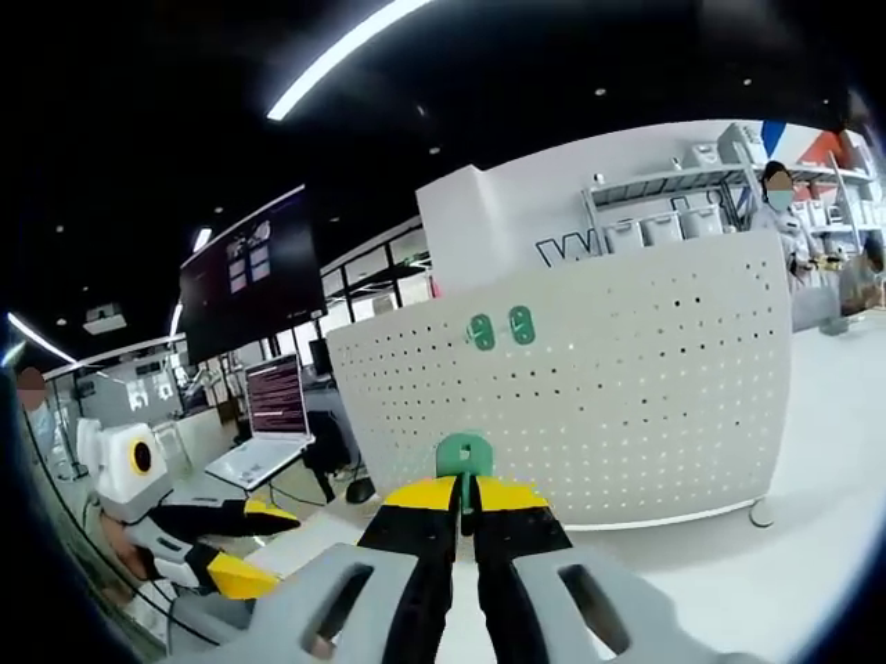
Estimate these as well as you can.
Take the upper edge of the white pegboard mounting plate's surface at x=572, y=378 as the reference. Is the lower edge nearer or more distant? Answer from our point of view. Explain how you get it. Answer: Normal (right, down, forward): x=-0.51, y=0.17, z=-0.84
Result: More distant
